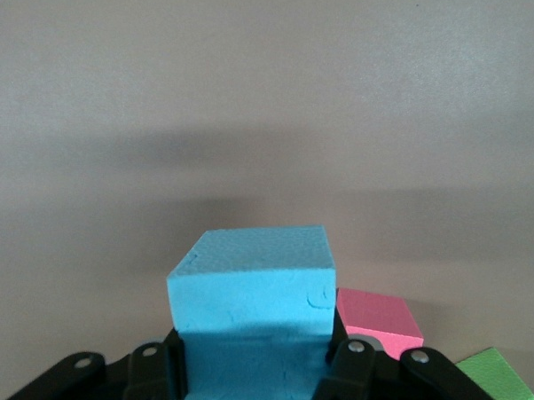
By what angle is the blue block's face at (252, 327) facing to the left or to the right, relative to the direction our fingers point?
left by 3°
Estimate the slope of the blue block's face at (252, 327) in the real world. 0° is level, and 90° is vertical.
5°
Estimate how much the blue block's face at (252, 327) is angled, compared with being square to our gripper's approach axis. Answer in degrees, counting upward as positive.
-2
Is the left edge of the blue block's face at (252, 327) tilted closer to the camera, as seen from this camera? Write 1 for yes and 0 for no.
0
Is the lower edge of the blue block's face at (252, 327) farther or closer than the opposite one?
farther
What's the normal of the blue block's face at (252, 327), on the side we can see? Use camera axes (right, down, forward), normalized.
[-0.09, 0.18, -0.98]
